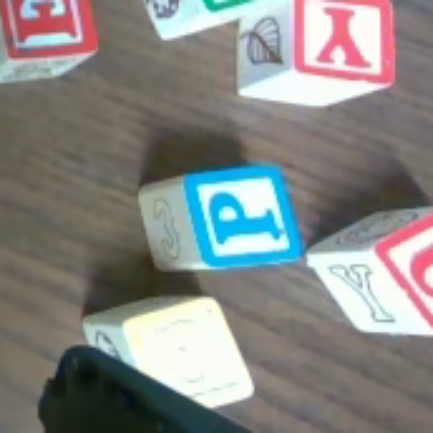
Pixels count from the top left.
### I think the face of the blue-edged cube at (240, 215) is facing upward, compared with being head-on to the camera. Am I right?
Yes

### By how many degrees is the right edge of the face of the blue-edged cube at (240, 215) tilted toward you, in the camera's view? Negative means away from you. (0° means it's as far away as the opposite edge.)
-29

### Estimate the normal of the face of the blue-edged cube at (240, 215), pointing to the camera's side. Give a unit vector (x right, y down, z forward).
[0.47, -0.12, -0.88]

